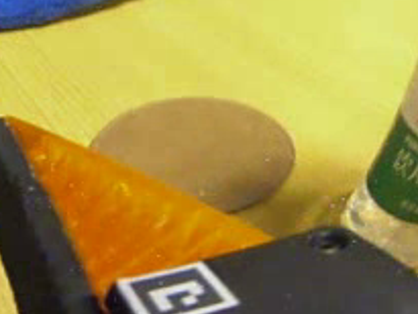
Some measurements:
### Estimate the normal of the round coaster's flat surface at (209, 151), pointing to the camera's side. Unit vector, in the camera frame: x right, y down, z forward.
(0.16, -0.74, -0.66)

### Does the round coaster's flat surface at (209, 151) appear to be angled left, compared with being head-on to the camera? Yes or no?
No

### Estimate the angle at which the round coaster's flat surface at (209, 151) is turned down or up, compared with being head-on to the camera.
Up by 49 deg

